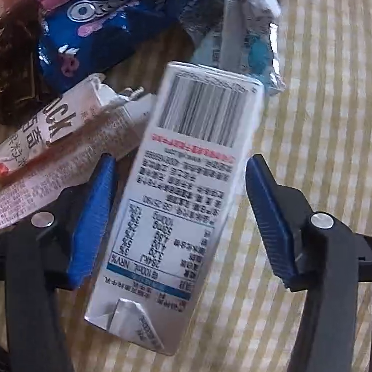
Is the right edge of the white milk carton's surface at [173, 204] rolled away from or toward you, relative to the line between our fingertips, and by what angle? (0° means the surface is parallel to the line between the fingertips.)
Toward me by 9 degrees
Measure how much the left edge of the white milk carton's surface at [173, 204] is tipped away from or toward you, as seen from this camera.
Away from me by 10 degrees
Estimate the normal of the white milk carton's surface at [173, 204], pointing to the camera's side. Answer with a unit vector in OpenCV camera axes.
(-0.14, -0.04, -0.99)
